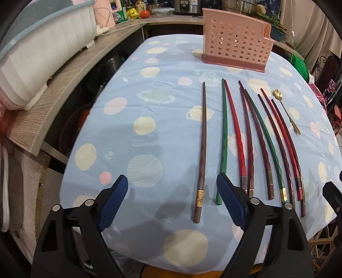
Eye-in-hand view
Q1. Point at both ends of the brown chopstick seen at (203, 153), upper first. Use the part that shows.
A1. (203, 82) and (196, 223)

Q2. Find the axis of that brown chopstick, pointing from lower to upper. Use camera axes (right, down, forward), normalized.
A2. [0.15, -0.86, 0.49]

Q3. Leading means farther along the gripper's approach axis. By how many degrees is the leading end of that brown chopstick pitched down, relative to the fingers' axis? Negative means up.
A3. -45

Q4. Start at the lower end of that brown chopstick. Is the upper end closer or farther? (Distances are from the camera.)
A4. Farther.

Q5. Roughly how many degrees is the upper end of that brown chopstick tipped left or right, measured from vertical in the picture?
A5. Right by 3°.

